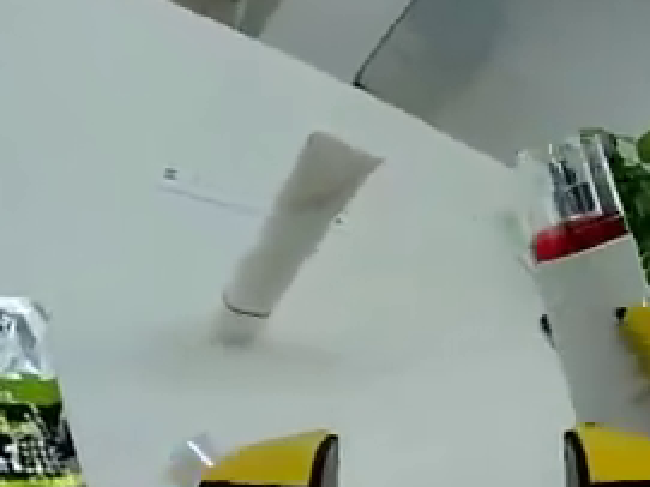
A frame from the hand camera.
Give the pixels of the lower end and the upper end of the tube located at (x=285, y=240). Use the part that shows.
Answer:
(x=226, y=343) and (x=348, y=139)
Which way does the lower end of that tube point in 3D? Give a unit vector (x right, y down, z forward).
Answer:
[-0.50, 0.75, 0.43]
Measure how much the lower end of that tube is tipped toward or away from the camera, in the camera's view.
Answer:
29 deg away
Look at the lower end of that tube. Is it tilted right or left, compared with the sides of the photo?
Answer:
left
